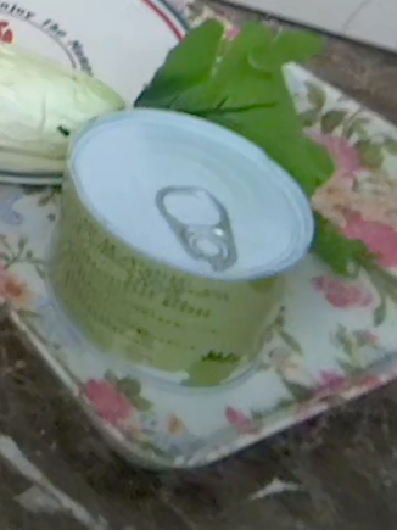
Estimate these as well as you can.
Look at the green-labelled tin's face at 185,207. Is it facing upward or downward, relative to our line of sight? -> upward
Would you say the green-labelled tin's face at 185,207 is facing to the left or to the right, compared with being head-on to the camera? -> to the right
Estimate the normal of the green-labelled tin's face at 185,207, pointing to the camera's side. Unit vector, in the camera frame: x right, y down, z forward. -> (0.24, -0.62, -0.75)
